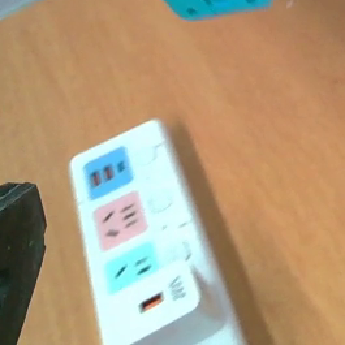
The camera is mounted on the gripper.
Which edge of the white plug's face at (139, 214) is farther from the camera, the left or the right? left
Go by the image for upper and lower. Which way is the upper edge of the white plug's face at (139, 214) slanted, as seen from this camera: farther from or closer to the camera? farther
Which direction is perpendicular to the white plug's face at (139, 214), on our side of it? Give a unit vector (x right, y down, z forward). (-0.33, -0.46, -0.83)
